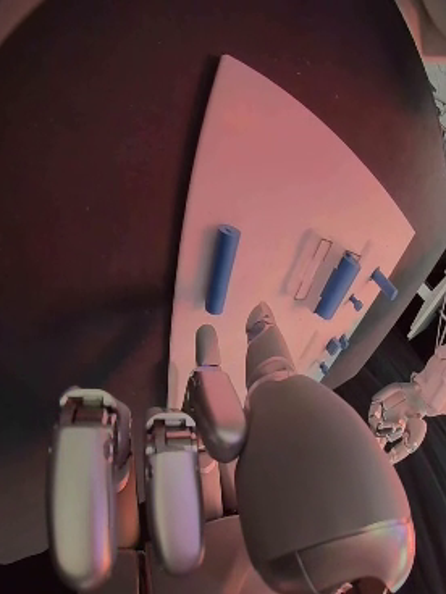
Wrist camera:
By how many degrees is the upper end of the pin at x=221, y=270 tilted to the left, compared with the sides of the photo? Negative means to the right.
-12
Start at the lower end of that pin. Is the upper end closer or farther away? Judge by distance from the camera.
Closer
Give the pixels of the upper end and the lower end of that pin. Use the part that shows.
x=230, y=225 and x=212, y=314
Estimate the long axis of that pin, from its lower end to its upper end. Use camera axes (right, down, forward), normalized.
x=0.21, y=-0.82, z=-0.53
